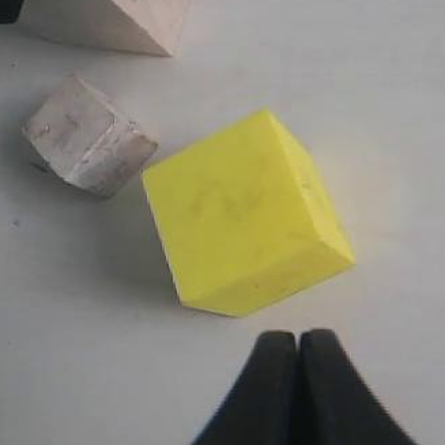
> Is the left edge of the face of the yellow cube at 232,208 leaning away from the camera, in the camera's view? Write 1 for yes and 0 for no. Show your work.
Normal (right, down, forward): (-0.39, -0.22, -0.90)
Result: 1
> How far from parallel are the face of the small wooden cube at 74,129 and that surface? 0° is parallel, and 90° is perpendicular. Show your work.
Normal (right, down, forward): (-0.42, -0.19, -0.89)
Other normal: (-0.39, -0.22, -0.90)
Result: 2 degrees
